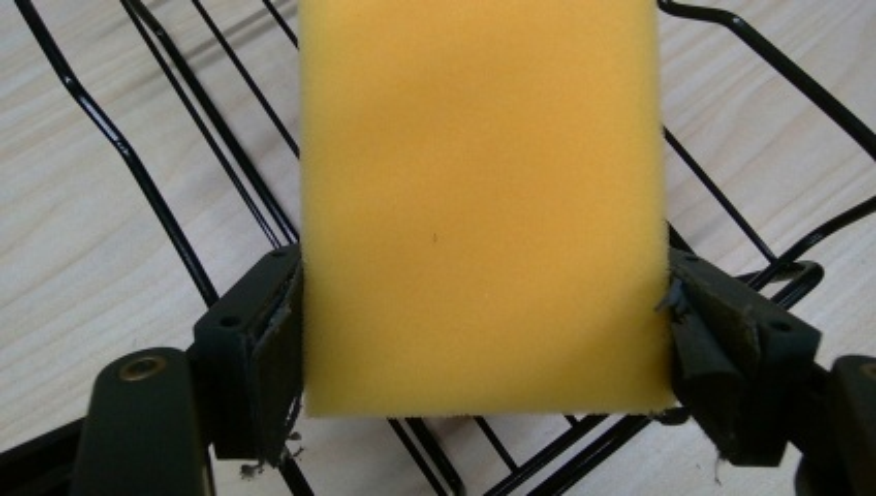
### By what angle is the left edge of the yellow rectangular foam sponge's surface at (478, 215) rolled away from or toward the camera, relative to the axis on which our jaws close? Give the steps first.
Normal (right, down, forward): x=-0.02, y=-0.01, z=-1.00
Line between the fingertips: x=1.00, y=0.01, z=0.00
Result: Away from the camera by 1°

